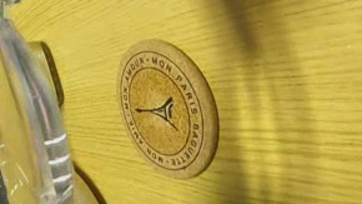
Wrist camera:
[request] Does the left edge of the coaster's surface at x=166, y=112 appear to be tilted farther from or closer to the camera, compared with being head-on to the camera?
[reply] farther
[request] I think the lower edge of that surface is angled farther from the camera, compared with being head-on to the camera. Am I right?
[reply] yep
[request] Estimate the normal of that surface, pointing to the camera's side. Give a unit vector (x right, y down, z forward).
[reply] x=-0.73, y=0.22, z=-0.65
